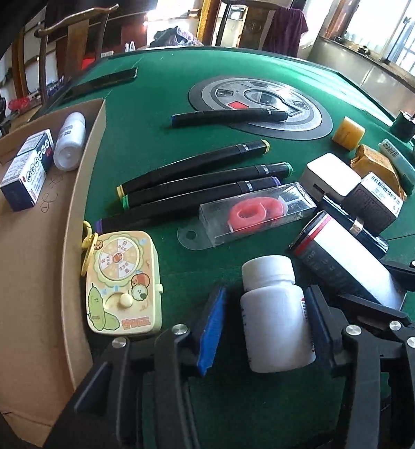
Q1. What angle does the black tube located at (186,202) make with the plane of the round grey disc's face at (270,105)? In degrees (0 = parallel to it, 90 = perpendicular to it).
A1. 2 deg

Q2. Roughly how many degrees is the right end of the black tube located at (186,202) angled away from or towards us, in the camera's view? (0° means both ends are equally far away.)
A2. 7 deg away

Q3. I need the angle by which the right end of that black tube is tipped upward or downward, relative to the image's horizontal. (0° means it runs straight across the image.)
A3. 16 deg up

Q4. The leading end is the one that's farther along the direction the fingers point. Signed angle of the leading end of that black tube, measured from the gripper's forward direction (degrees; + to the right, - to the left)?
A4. 62

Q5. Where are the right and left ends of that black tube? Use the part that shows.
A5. (279,179) and (97,232)

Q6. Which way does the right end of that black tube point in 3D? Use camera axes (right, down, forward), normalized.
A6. x=0.94, y=-0.29, z=0.17

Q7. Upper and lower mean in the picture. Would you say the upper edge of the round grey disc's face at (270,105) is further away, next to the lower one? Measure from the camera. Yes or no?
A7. yes

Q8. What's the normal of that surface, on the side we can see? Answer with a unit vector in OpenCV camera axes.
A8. x=0.02, y=-0.53, z=-0.85

